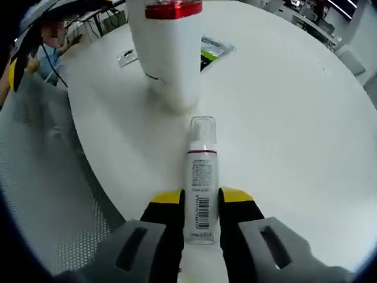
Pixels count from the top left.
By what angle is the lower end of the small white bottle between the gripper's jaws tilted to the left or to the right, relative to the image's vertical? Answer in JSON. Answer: {"direction": "left", "degrees": 1}
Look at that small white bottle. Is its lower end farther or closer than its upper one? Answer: closer
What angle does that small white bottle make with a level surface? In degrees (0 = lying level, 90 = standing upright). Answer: 6°
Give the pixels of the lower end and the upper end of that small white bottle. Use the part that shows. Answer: 200,243 and 203,116
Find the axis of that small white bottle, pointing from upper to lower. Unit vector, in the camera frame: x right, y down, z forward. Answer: (-0.07, 0.89, -0.45)
